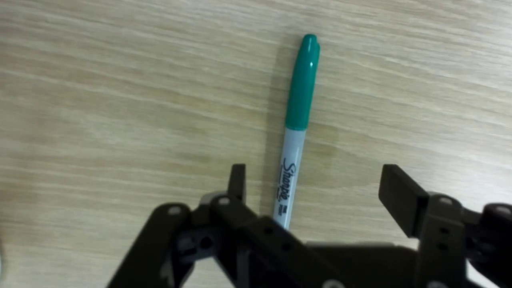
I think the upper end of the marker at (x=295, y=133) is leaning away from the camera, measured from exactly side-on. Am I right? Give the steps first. Ends: upper (x=310, y=34); lower (x=280, y=227)
Axis, lower to upper (right, down, forward): x=0.11, y=-0.94, z=-0.31
Result: Nope
